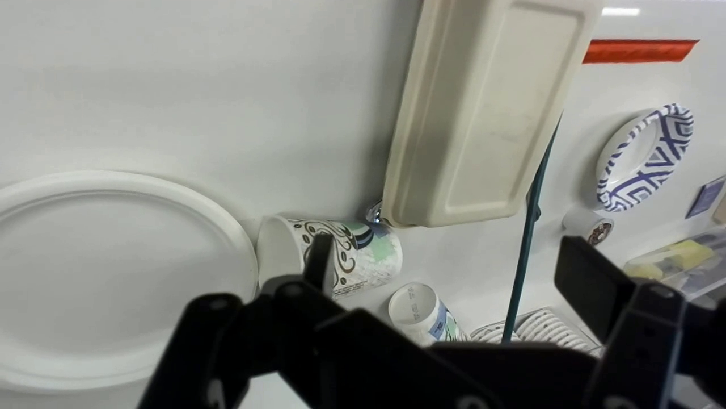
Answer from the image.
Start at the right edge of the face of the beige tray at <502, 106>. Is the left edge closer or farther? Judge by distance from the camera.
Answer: closer
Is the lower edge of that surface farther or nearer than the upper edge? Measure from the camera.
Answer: farther
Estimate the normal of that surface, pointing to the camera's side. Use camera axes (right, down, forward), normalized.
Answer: [0.42, 0.52, -0.74]
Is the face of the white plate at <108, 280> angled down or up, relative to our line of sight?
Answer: down
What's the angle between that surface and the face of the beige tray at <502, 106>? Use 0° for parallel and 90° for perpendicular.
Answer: 1 degree
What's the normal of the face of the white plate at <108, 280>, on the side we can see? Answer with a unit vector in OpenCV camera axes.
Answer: [0.40, 0.54, -0.74]
